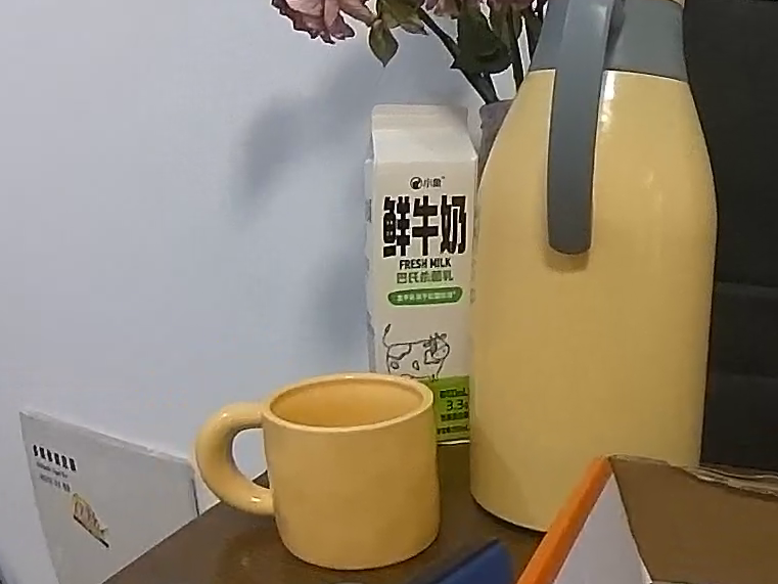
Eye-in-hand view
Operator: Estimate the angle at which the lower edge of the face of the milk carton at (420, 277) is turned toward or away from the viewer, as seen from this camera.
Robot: away by 7°
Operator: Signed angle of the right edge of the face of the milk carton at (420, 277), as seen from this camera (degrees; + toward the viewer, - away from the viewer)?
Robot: -6
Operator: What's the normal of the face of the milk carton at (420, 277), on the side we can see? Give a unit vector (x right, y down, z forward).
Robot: x=0.07, y=0.15, z=-0.99
